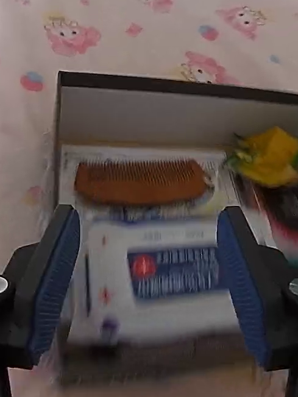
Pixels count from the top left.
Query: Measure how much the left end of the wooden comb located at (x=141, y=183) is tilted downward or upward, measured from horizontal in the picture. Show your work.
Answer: Ends: left (x=74, y=185); right (x=209, y=180)
Result: 2 deg downward.
